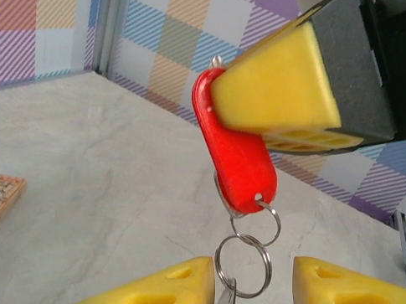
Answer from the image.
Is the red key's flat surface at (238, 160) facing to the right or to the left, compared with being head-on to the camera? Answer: right
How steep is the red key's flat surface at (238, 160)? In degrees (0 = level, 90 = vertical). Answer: 47°
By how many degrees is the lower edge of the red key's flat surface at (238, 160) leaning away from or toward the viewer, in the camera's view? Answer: 8° toward
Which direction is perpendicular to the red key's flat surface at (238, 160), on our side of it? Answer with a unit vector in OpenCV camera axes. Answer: [0.46, -0.14, -0.88]
